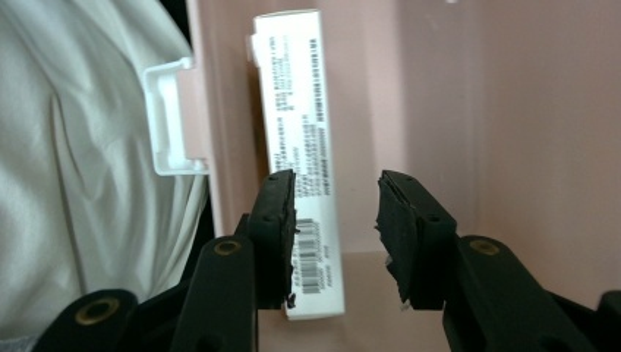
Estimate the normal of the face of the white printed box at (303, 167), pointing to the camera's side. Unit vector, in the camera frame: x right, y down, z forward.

(-0.03, 0.14, -0.99)

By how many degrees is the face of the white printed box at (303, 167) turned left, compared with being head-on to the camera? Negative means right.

3

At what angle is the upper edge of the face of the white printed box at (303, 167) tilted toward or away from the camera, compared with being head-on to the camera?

Toward by 7 degrees.

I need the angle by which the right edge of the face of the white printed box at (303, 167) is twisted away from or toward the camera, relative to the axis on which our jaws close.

Toward by 2 degrees.

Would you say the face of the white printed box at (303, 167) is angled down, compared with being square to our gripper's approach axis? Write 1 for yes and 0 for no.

0

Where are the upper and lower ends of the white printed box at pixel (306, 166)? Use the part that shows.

(281, 11) and (330, 316)

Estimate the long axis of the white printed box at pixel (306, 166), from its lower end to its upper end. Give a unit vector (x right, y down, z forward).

(-0.16, -0.98, -0.13)

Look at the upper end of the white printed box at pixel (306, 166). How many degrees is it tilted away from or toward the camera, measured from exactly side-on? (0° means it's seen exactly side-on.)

Toward by 7 degrees.

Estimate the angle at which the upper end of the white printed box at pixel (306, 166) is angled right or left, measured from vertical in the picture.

Left by 9 degrees.

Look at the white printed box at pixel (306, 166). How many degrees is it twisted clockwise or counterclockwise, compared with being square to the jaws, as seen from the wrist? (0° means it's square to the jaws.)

Counterclockwise by 10 degrees.

